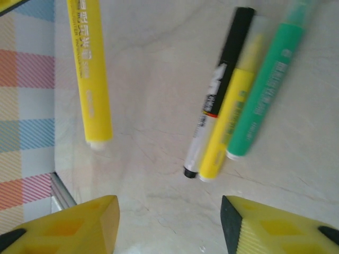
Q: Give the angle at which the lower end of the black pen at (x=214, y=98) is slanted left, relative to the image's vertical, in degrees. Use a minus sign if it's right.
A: 19
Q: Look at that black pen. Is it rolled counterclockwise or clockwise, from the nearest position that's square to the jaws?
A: clockwise
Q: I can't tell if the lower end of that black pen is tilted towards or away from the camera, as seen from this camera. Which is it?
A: away from the camera
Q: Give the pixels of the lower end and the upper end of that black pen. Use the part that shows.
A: (x=187, y=177) and (x=245, y=6)
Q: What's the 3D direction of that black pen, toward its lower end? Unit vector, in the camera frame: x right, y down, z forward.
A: (-0.25, 0.90, 0.34)
